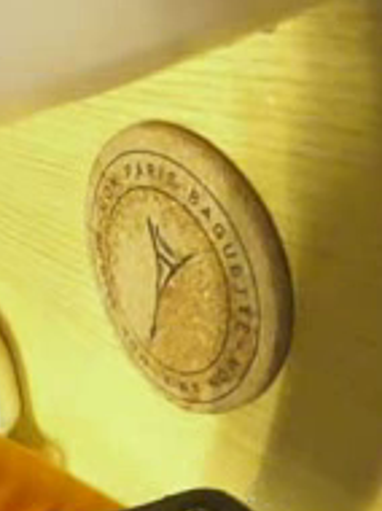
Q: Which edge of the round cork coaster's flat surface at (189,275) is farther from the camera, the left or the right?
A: the left edge
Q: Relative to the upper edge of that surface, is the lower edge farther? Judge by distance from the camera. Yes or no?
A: yes
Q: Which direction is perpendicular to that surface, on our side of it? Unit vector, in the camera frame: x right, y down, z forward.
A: [-0.80, 0.32, -0.50]
